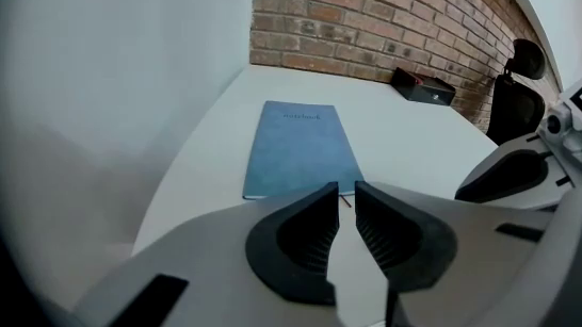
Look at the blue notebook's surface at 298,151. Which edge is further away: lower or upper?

The upper edge.

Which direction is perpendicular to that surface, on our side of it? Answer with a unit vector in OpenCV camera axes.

(0.02, -0.62, -0.78)

